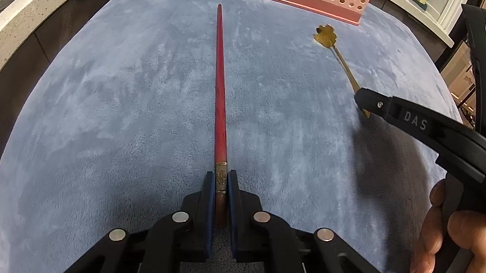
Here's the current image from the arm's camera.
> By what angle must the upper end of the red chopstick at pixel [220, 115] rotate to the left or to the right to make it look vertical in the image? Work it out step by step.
Ends: upper [219, 4]; lower [221, 226]
Result: 0°.
